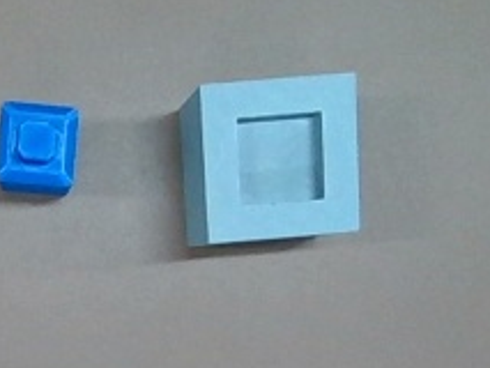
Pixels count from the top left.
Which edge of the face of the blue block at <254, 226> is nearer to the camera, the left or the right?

the left edge

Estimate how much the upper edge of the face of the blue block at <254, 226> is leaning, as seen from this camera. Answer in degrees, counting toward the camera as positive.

-2

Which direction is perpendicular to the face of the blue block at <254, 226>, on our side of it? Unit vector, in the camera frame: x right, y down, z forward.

x=0.18, y=-0.08, z=-0.98

